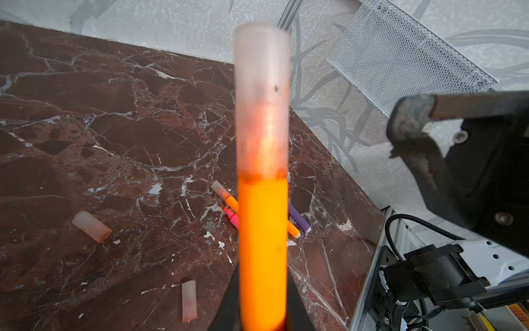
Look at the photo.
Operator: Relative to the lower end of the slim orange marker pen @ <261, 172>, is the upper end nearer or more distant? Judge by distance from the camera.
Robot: Nearer
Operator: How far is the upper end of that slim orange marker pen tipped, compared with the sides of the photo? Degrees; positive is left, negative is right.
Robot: 0
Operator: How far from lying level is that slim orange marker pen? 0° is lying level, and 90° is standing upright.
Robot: 44 degrees
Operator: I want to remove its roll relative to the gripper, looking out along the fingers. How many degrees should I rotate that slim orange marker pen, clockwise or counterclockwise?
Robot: 0 degrees
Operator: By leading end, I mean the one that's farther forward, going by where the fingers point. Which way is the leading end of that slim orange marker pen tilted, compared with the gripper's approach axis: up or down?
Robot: Up
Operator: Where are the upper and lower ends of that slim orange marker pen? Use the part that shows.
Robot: <262, 23> and <261, 330>
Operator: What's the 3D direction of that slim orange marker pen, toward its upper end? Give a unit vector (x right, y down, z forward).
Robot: (0.01, -0.99, -0.16)
